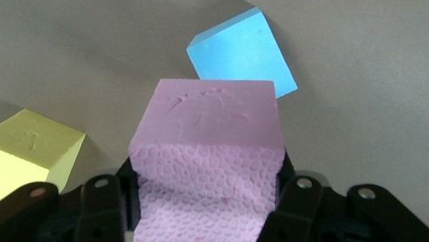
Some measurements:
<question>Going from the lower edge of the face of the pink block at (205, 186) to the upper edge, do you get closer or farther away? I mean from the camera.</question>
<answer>closer</answer>
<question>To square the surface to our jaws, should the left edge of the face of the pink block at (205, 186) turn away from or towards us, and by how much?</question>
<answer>turn it 1 degree towards us</answer>
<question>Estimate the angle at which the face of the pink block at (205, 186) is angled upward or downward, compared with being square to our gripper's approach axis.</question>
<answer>11 degrees down</answer>
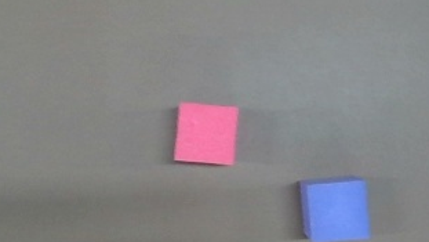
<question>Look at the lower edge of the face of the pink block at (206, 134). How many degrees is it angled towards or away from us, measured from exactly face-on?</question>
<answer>1 degree towards</answer>
